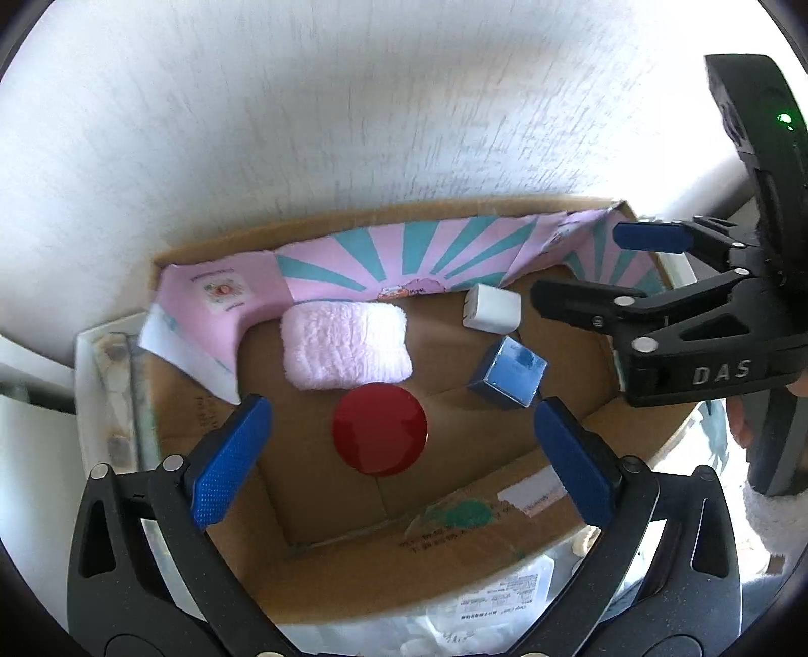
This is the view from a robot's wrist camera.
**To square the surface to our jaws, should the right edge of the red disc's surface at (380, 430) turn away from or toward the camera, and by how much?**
Turn it 5 degrees toward the camera.

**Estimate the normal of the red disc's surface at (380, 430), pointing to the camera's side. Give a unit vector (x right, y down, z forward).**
[0.10, -0.27, -0.96]

